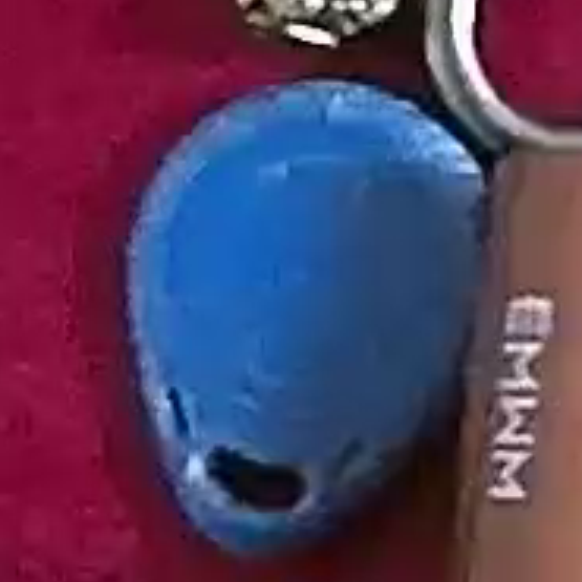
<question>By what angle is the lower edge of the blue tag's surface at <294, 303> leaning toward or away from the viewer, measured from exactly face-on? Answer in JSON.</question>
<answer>{"direction": "toward", "degrees": 6}</answer>
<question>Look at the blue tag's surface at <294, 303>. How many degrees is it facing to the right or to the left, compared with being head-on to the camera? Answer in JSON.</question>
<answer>{"direction": "left", "degrees": 14}</answer>
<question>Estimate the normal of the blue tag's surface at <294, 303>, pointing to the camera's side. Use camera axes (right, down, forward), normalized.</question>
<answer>(-0.24, -0.11, -0.97)</answer>
